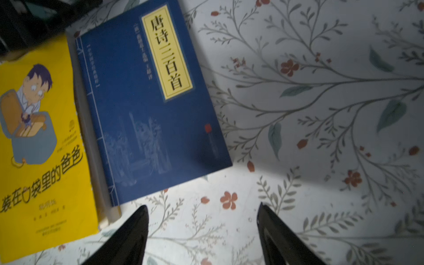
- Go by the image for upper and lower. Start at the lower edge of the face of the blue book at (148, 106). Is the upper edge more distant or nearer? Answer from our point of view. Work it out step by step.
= Normal (right, down, forward): [-0.13, -0.09, -0.99]
Result: More distant.
